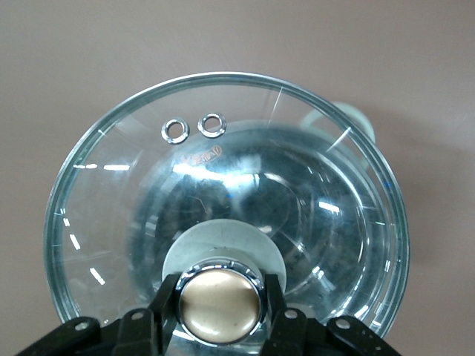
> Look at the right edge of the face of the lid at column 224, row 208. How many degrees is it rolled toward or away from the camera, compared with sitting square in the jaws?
3 degrees toward
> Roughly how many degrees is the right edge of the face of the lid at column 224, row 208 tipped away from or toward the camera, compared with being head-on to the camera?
6 degrees toward
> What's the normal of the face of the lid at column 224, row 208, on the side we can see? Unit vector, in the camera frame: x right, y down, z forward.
[-0.06, 0.07, -1.00]
